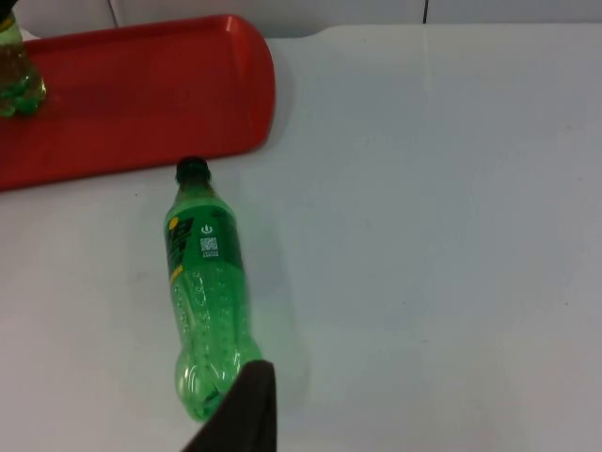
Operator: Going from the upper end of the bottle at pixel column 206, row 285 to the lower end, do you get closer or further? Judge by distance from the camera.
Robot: closer
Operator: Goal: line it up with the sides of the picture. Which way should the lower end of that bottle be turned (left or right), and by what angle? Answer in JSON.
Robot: {"turn": "left", "degrees": 6}
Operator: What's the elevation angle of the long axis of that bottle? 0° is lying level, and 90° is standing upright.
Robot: 3 degrees
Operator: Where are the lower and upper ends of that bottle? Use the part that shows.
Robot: column 220, row 418 and column 192, row 157
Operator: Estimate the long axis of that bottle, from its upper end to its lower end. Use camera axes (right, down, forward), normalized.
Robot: x=0.19, y=0.78, z=-0.60
